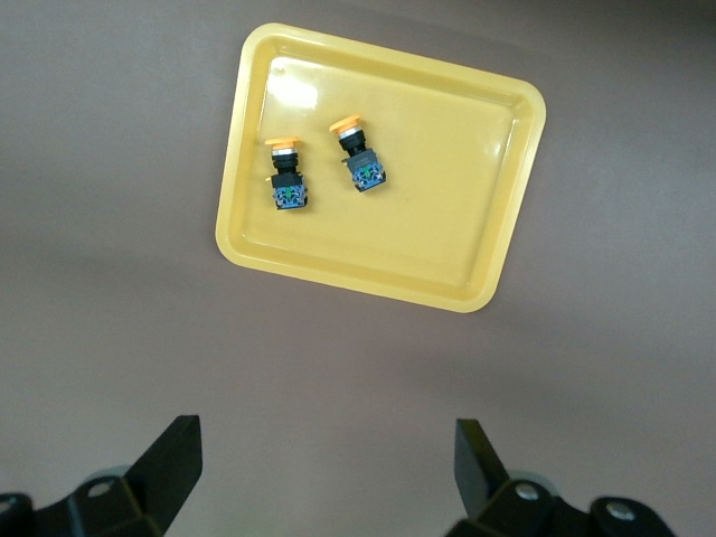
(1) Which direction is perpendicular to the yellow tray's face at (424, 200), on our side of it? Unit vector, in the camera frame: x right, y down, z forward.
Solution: [-0.02, 0.22, -0.97]
